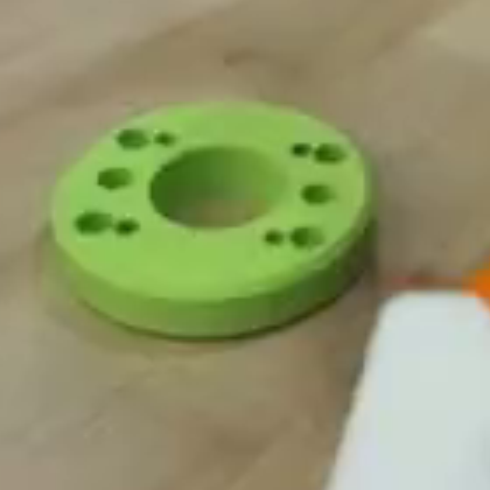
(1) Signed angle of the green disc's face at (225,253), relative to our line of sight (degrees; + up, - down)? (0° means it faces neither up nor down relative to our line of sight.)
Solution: 46
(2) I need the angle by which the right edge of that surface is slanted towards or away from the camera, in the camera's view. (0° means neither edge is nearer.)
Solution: towards the camera by 7°
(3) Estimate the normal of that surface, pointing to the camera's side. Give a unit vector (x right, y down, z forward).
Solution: [-0.08, -0.72, -0.68]
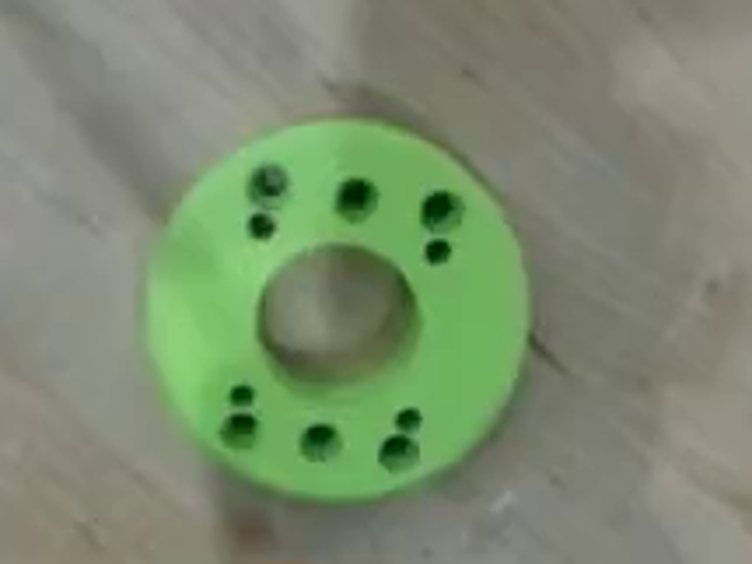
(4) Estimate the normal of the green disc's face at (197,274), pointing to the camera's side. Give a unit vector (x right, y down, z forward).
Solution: [0.06, 0.23, -0.97]
